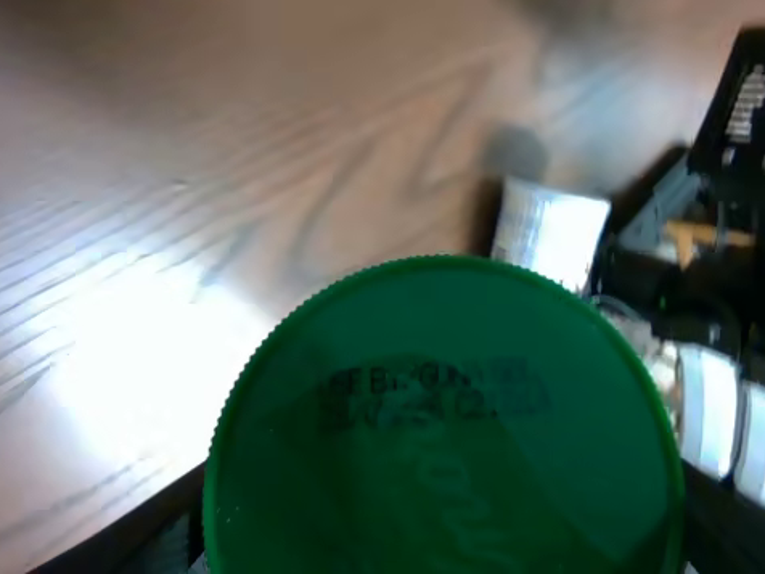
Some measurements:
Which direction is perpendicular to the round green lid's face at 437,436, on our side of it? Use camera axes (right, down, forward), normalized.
x=-0.08, y=-0.15, z=-0.99

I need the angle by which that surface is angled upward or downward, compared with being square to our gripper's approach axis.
up by 35 degrees

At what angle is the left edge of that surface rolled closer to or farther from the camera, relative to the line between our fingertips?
closer by 1 degree

